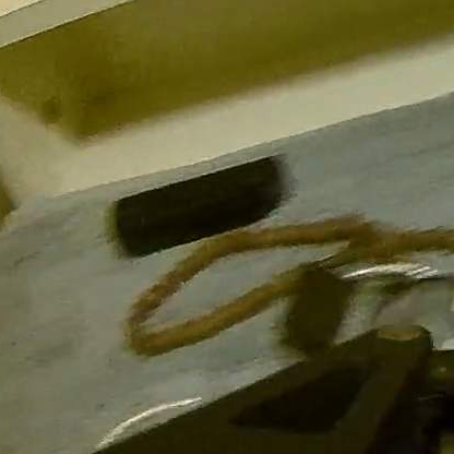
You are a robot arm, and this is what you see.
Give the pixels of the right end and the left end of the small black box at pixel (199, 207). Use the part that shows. (286, 178) and (113, 237)
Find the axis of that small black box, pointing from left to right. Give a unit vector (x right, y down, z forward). [0.91, -0.30, -0.29]
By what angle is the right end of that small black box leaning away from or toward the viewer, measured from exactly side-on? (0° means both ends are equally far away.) 18° toward the viewer
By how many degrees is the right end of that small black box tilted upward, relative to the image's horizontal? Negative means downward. 19
